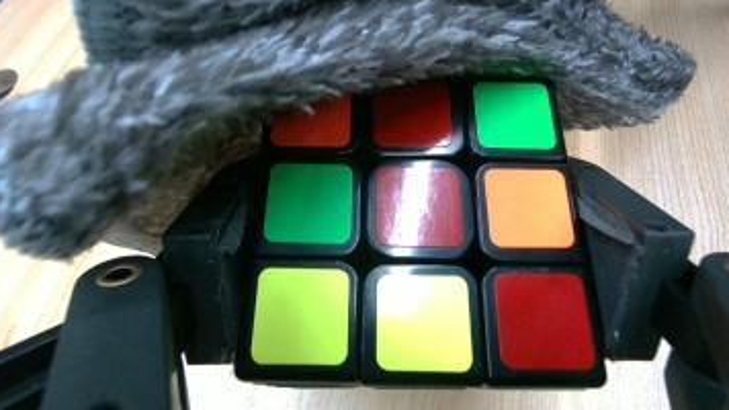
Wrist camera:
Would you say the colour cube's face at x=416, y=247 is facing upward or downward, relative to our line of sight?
up
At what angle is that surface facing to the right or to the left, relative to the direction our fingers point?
left by 2 degrees
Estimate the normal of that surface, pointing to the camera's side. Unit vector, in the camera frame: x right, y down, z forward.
x=-0.05, y=-0.40, z=-0.92
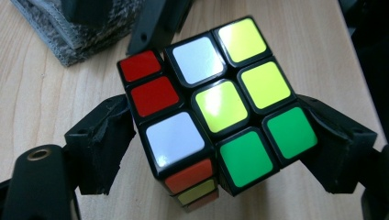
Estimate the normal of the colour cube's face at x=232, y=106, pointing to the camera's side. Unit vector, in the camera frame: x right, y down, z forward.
x=0.10, y=-0.17, z=-0.98
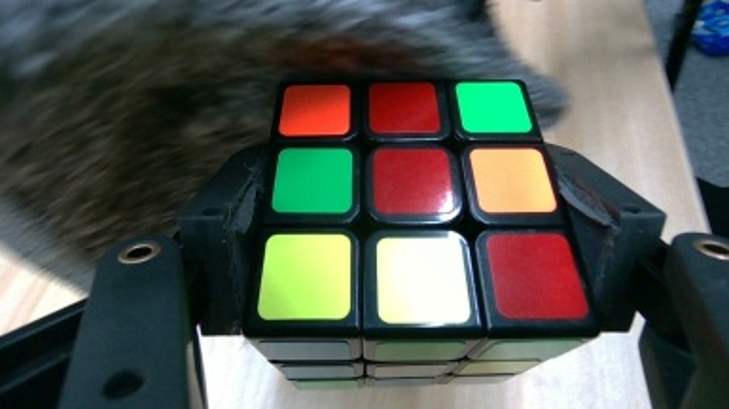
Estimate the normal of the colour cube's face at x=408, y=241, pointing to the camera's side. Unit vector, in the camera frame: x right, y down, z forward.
x=-0.04, y=-0.49, z=-0.87
